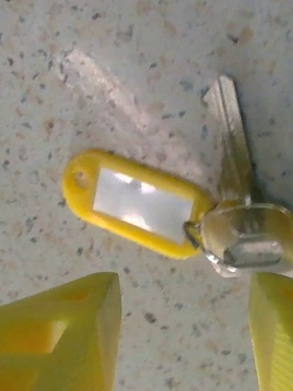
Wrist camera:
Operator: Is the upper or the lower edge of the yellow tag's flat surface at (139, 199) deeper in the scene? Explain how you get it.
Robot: Normal (right, down, forward): x=-0.44, y=0.36, z=-0.82
Result: Lower.
